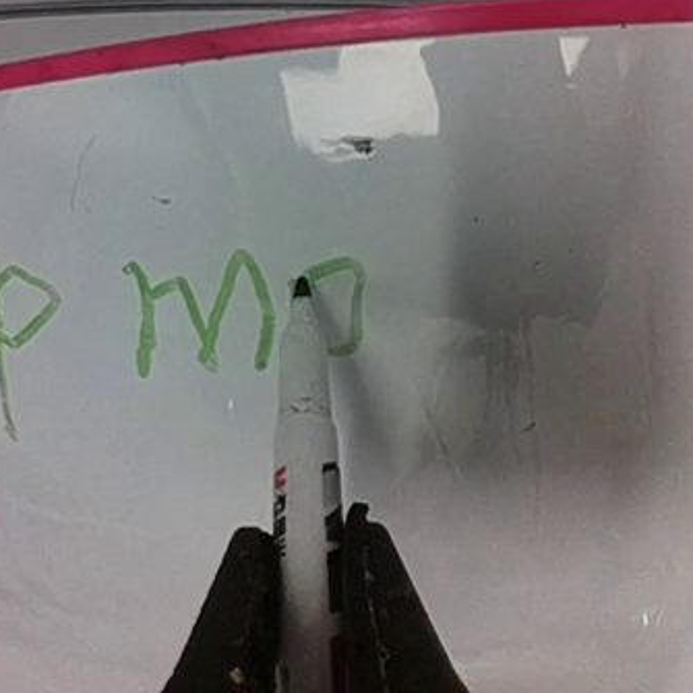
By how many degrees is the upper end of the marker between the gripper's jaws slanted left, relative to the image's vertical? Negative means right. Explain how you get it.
Ends: upper (302, 278); lower (313, 692)
Result: 2
